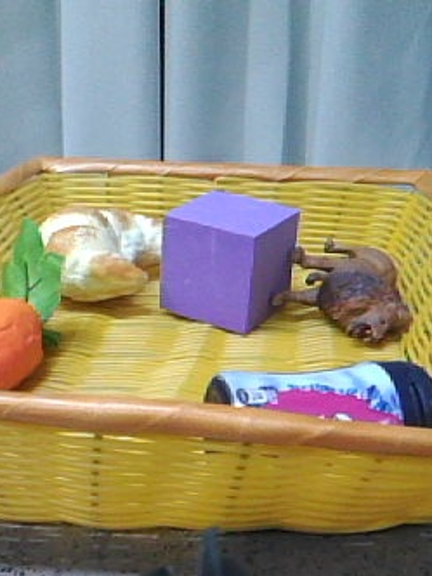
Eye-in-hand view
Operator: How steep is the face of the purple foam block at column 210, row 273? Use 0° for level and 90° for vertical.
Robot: 82 degrees.
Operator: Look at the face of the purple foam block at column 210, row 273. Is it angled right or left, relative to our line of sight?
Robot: Left.
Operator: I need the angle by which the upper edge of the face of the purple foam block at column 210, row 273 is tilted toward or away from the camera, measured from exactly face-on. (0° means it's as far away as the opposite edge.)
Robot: Toward the camera by 23 degrees.
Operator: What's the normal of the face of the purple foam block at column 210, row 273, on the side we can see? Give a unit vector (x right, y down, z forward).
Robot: [-0.48, 0.36, -0.80]
